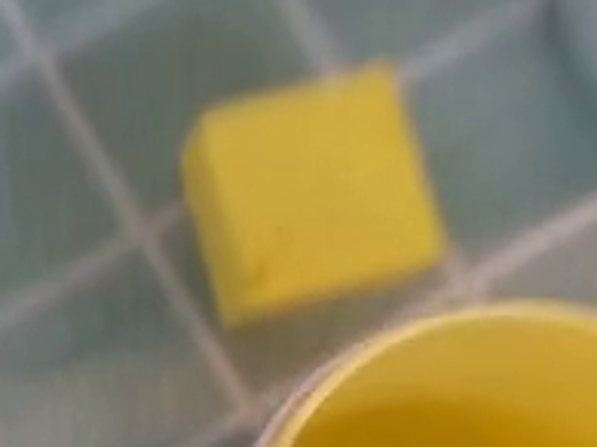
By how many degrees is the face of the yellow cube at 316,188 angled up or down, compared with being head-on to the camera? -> 7 degrees up
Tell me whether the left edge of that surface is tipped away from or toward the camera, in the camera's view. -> toward
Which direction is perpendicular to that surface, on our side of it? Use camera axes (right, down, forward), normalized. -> (0.17, -0.11, -0.98)
